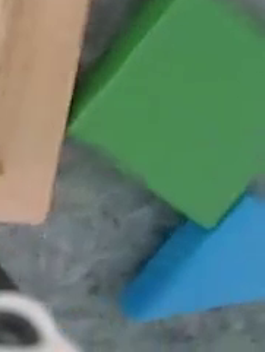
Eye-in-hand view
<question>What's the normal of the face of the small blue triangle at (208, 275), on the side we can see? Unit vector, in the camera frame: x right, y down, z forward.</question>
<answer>[0.43, 0.40, -0.81]</answer>
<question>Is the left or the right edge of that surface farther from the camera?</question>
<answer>right</answer>
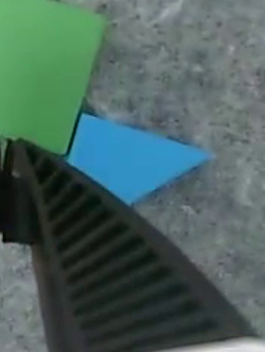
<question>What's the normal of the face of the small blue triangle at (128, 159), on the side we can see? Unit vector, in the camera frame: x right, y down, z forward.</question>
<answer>[0.21, 0.07, -0.97]</answer>
